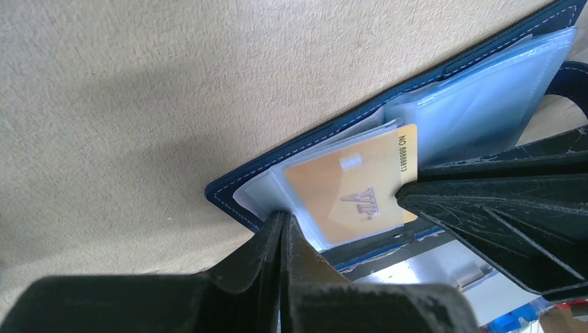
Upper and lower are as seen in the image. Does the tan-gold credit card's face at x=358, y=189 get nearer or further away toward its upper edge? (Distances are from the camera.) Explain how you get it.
Normal (right, down, forward): [0.18, 0.71, -0.68]
Result: Nearer
